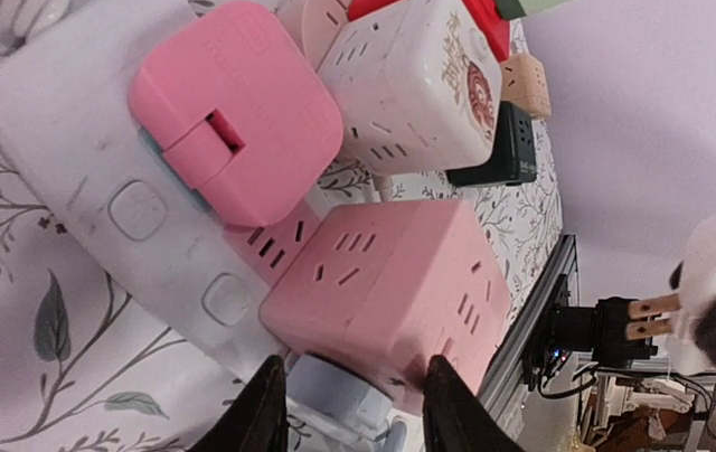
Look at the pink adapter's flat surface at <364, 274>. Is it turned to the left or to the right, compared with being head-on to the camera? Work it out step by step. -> Normal (right, down, forward): x=-0.48, y=-0.67, z=-0.57
Result: Left
